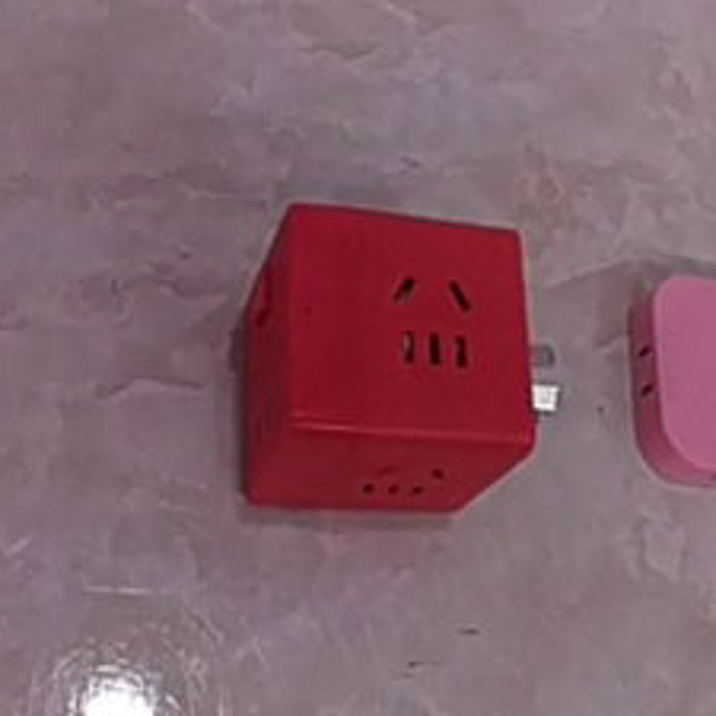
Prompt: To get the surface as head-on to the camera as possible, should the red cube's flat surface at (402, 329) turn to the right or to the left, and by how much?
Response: turn it to the left by 19 deg

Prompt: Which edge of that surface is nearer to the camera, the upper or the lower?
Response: the lower edge

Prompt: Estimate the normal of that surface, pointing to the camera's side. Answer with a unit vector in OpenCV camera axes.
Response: (0.26, -0.38, -0.89)

